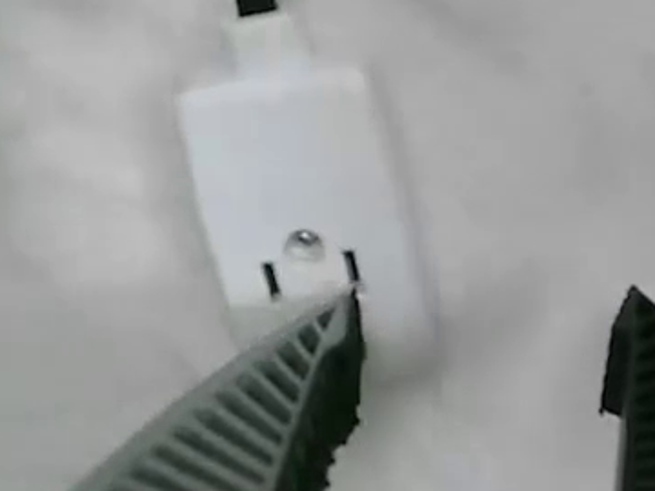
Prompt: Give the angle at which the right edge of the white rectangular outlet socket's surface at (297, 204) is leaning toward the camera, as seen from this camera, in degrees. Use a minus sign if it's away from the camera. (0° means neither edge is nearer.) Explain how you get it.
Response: Normal (right, down, forward): x=-0.04, y=0.51, z=-0.86
Result: 5

